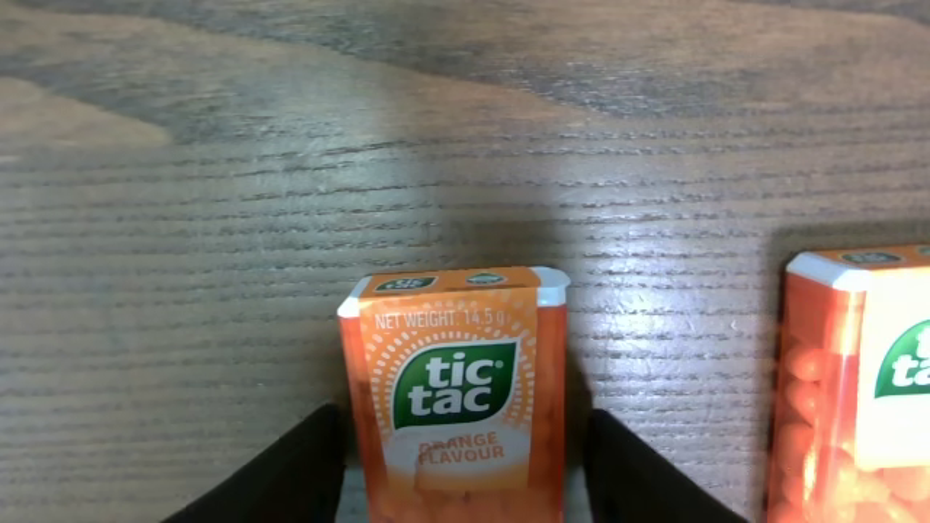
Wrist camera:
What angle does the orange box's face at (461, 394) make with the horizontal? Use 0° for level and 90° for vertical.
1°

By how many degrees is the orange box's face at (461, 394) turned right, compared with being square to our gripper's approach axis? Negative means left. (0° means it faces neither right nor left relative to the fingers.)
4

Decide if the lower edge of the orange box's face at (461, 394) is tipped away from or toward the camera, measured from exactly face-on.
Away from the camera

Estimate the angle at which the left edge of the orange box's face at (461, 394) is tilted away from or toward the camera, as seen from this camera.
1° toward the camera

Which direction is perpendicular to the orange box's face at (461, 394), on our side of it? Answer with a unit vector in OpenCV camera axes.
x=0.03, y=0.21, z=-0.98

